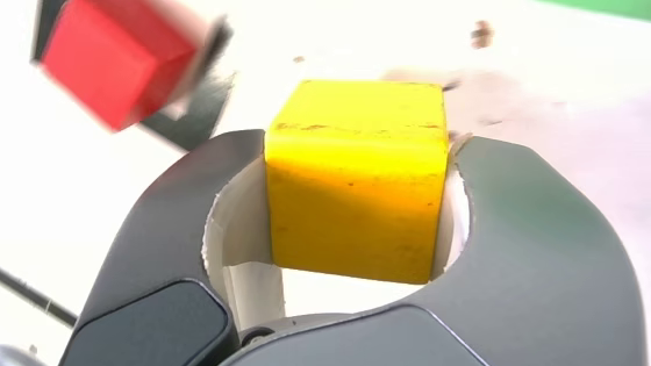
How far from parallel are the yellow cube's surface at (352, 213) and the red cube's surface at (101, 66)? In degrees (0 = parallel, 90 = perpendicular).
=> 3°
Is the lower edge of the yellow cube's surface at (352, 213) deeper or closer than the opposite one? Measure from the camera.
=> Deeper
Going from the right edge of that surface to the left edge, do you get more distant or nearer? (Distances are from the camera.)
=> More distant
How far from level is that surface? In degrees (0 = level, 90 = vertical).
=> 4°
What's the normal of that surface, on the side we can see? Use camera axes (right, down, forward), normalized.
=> x=-0.17, y=0.48, z=-0.86
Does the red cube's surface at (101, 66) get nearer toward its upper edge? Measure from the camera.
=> Yep
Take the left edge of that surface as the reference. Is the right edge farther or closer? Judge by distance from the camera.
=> Closer
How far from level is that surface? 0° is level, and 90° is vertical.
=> 1°
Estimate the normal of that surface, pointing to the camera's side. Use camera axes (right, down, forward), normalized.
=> x=-0.20, y=0.44, z=-0.88
